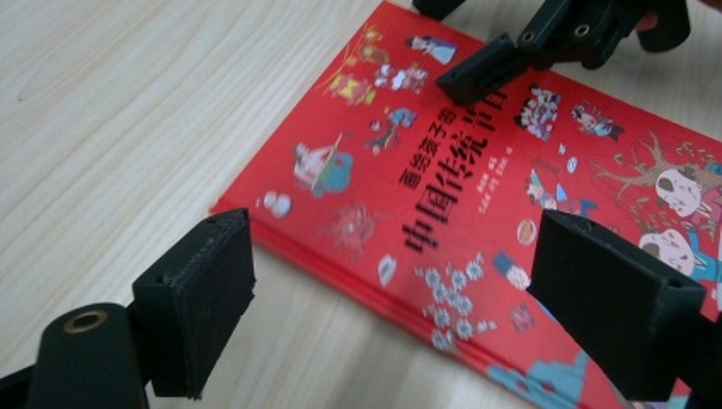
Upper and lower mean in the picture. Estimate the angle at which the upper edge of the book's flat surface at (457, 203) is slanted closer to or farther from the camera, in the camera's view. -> farther by 25 deg
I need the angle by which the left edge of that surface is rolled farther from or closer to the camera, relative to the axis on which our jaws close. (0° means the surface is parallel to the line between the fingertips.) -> closer by 3 deg
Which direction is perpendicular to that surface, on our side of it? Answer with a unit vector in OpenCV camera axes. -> (0.05, -0.41, -0.91)
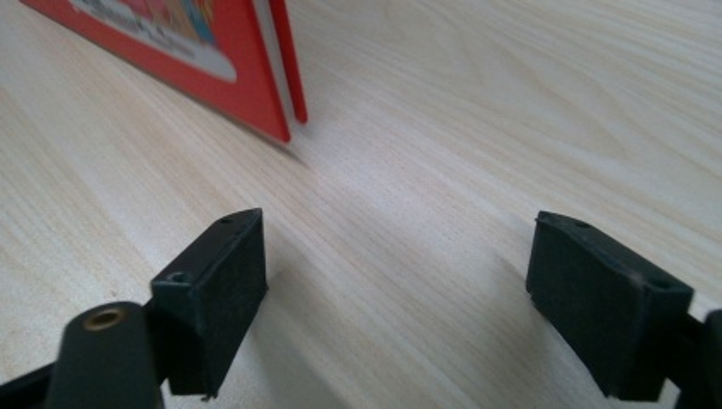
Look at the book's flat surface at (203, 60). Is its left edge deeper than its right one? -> yes
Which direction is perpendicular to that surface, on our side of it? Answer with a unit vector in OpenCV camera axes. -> (-0.57, 0.65, -0.50)
